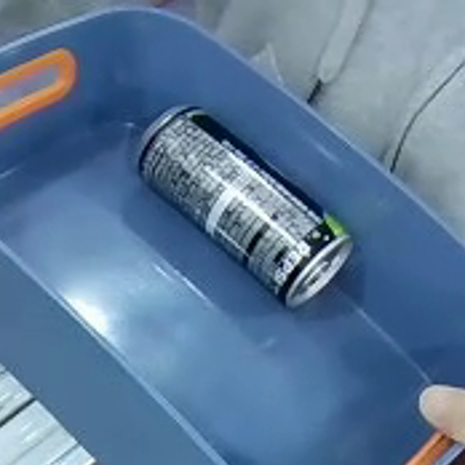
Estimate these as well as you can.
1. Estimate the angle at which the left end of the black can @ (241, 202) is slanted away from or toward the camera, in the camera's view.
away by 20°
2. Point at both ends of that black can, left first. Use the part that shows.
(153, 124) and (326, 285)
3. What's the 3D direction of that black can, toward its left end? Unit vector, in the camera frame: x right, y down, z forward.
[-0.68, -0.66, 0.33]
